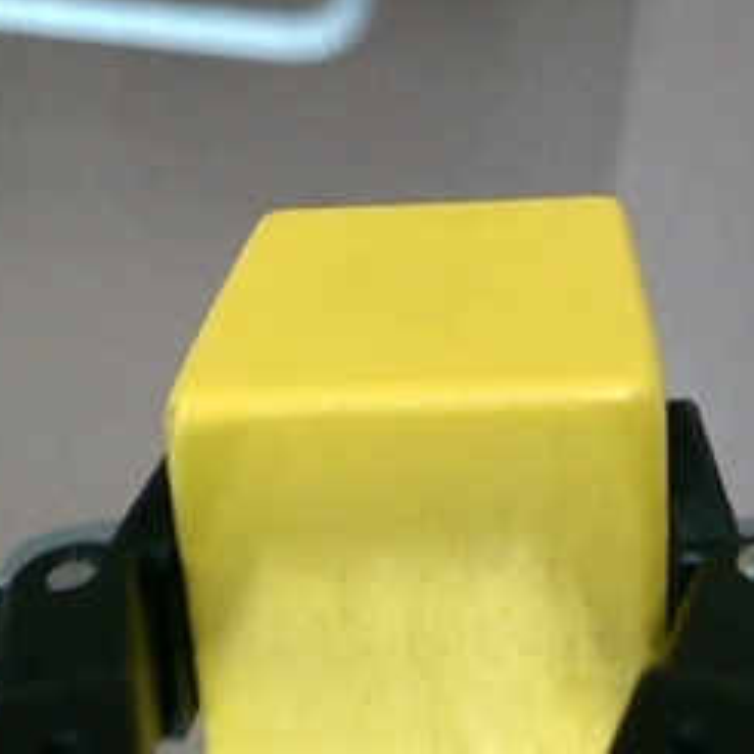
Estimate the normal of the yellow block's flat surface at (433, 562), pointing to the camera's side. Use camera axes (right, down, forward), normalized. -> [-0.13, 0.39, -0.91]
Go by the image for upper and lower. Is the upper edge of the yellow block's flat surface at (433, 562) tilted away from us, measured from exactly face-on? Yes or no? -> no
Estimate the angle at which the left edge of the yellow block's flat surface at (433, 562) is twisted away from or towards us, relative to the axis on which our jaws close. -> away from us by 1 deg
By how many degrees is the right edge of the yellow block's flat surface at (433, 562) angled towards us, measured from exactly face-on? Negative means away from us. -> 5
